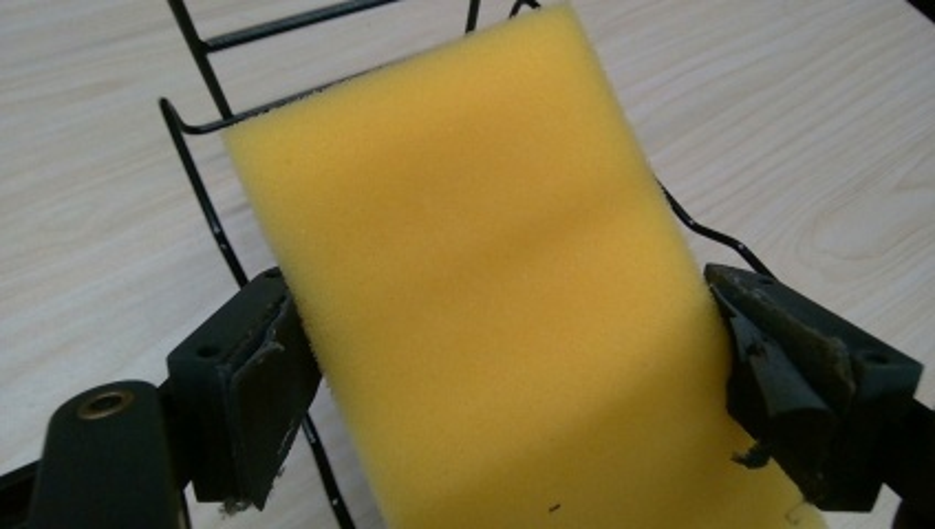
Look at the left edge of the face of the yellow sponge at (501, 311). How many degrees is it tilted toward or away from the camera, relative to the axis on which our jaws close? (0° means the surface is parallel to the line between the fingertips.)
Toward by 6°

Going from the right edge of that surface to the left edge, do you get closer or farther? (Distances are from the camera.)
Closer

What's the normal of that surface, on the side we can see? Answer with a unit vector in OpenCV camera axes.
(0.10, -0.07, -0.99)

